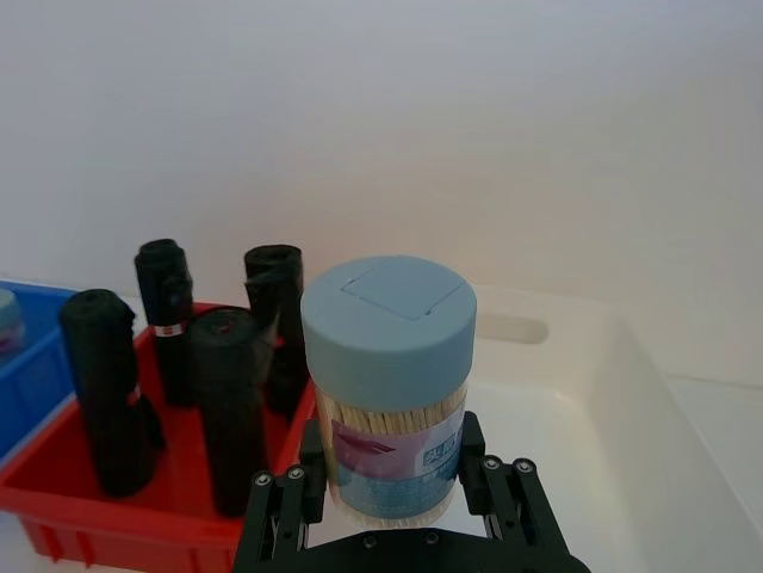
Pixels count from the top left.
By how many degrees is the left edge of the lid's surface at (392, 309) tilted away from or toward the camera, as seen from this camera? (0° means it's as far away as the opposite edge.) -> 0°.
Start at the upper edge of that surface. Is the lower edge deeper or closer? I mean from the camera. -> Closer.
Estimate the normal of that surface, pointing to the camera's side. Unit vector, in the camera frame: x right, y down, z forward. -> [-0.01, -0.84, -0.55]
